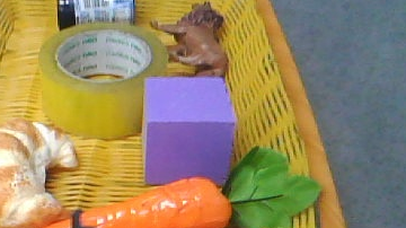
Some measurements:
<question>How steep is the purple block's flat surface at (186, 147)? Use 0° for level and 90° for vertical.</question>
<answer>86 degrees</answer>
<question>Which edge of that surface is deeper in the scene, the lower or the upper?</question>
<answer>Lower</answer>
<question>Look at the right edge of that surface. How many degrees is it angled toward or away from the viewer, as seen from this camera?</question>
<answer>Away by 5 degrees</answer>
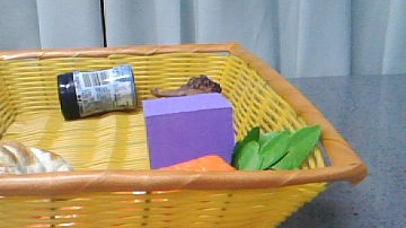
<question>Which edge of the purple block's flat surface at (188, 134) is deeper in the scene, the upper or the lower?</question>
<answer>Lower</answer>
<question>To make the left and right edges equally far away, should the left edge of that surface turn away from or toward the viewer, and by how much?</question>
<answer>Turn it away from the viewer by 5 degrees</answer>
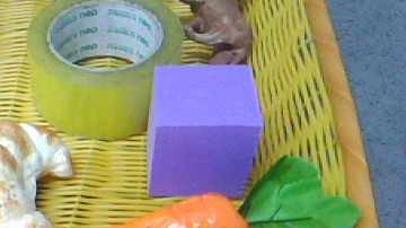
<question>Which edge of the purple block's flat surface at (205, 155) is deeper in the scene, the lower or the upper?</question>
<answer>Lower</answer>
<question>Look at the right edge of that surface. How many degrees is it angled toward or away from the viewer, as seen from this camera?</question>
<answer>Away by 6 degrees</answer>
